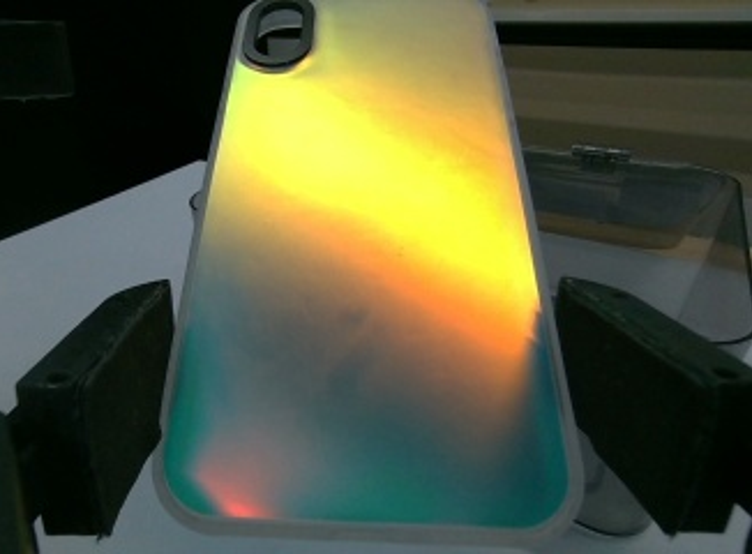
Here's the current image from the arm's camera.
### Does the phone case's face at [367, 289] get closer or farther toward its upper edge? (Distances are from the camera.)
farther

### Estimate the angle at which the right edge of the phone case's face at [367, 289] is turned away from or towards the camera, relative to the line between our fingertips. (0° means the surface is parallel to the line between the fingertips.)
towards by 2 degrees

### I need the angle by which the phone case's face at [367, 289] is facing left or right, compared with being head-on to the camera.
right by 4 degrees

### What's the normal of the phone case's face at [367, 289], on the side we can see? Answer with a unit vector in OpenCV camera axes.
x=0.07, y=-0.43, z=-0.90

